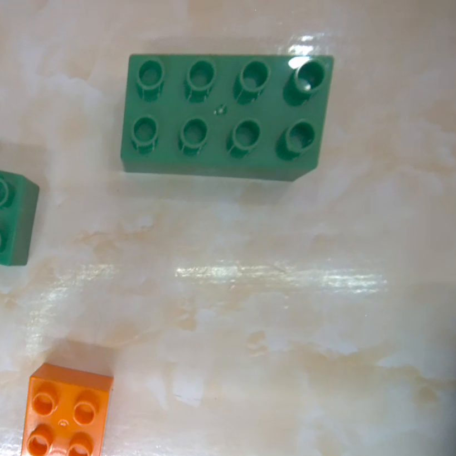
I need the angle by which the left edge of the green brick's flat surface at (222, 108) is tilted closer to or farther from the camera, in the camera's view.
closer by 9 degrees

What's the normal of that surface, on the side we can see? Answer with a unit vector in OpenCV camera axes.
[0.19, -0.07, -0.98]

